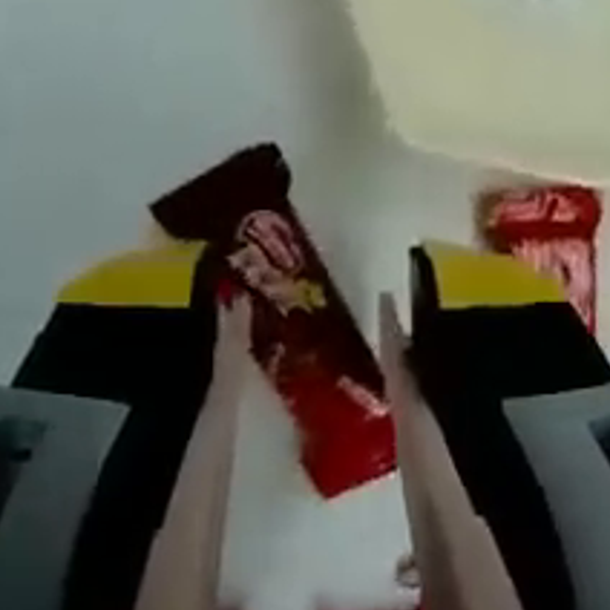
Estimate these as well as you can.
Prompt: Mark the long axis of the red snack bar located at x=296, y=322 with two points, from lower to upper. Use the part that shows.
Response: x=373, y=479 and x=227, y=157

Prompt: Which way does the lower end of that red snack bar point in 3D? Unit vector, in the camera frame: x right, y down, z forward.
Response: [0.39, 0.92, 0.07]

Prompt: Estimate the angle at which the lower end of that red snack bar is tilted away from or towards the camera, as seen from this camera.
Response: 6° away

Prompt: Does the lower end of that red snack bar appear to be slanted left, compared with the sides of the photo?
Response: no

